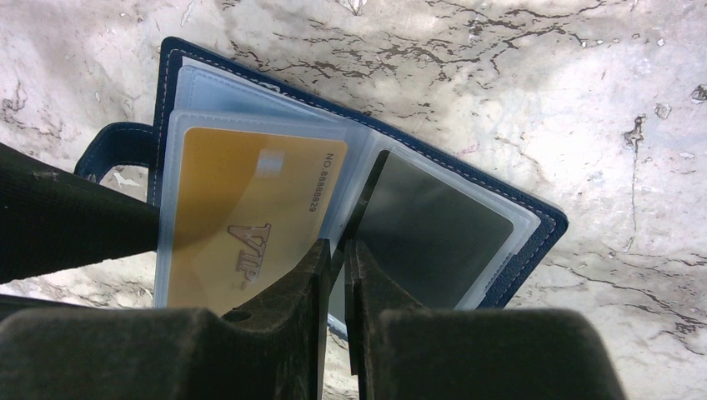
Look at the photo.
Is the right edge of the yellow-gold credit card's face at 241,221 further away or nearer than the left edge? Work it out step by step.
Normal (right, down, forward): (0.58, 0.51, -0.64)
Result: further away
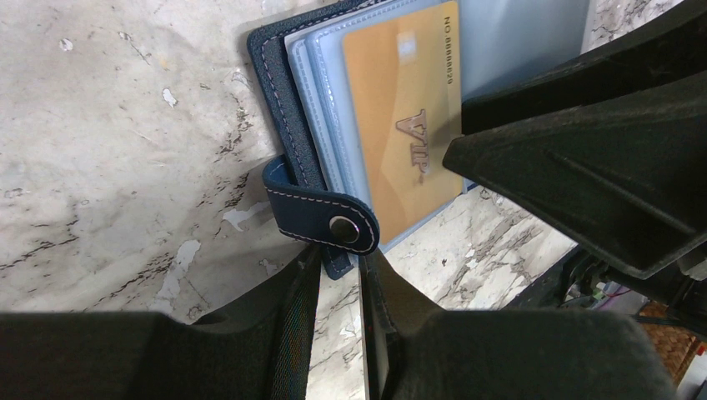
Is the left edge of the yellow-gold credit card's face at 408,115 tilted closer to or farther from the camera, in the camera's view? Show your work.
Normal (right, down, forward): (0.59, 0.34, -0.73)
Result: closer to the camera
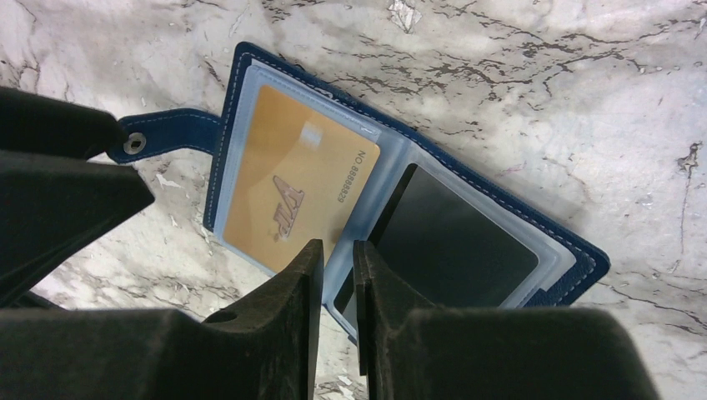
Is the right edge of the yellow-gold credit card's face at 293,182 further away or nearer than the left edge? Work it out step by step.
Normal (right, down, forward): (-0.39, 0.36, -0.85)
Result: nearer
